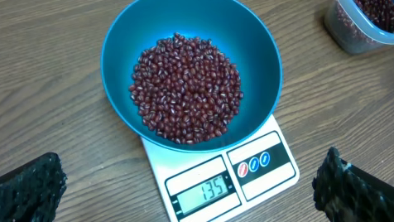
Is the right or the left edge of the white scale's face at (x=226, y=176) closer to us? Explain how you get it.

Normal (right, down, forward): [0.19, -0.18, -0.97]
Result: Left

